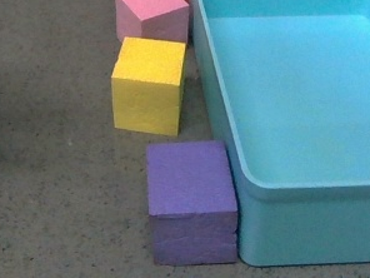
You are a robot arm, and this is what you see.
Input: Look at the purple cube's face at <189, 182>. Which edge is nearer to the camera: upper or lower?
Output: The lower edge.
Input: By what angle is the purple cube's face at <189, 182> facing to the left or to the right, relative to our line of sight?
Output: To the right by 2°.
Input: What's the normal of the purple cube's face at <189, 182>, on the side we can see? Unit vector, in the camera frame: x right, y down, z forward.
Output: (0.03, -0.67, -0.74)
